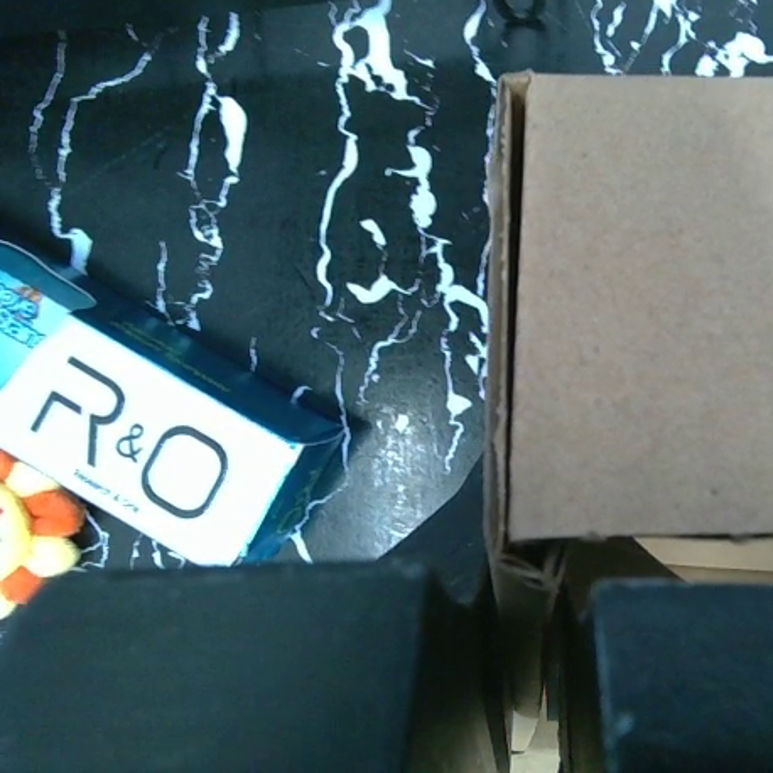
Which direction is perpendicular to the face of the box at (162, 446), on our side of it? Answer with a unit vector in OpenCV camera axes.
[-0.27, 0.02, -0.96]
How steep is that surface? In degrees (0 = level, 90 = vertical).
0 degrees
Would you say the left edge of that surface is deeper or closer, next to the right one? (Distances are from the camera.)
Deeper
